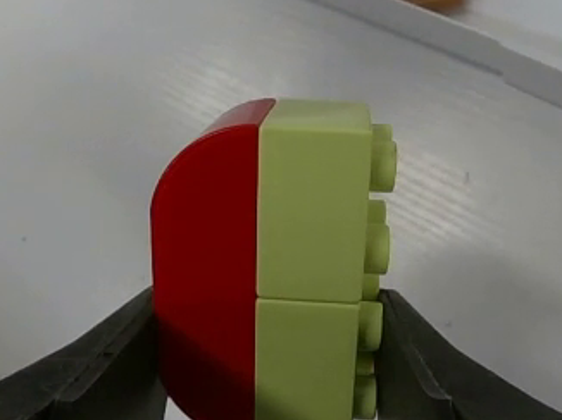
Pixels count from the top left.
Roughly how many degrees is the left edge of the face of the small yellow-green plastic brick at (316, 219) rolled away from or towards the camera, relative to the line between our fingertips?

away from the camera by 4°

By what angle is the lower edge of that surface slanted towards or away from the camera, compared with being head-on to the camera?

away from the camera by 16°

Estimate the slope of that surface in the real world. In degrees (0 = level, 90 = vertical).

26°

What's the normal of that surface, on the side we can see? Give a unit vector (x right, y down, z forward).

x=-0.09, y=0.27, z=-0.96

